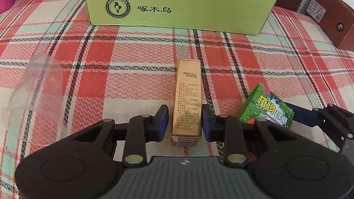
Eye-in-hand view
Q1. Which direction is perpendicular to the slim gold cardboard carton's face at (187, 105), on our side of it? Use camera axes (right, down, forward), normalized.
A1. [0.03, -0.48, -0.88]

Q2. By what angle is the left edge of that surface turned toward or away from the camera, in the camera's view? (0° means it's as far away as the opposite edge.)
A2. toward the camera by 5°

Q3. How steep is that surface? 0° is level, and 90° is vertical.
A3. 7°

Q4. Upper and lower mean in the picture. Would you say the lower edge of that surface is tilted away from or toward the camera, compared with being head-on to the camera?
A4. toward the camera

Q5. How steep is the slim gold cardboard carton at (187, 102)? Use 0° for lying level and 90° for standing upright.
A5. 0°

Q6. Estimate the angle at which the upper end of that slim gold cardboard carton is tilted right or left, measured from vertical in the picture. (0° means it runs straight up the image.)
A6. right by 1°

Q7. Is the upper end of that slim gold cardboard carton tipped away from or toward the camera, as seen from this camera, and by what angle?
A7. away from the camera by 30°

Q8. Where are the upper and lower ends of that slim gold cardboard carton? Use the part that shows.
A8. (188, 59) and (186, 146)

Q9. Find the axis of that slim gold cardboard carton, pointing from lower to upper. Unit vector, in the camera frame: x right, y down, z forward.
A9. [0.05, -0.88, 0.48]

